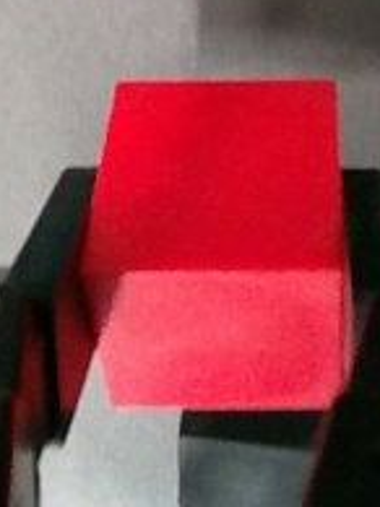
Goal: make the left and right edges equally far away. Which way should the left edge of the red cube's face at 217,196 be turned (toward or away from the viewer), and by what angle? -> turn it 4° toward the viewer
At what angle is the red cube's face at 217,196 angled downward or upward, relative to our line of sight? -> 36° upward
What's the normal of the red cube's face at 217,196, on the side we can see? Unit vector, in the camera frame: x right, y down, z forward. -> x=-0.07, y=-0.55, z=-0.83
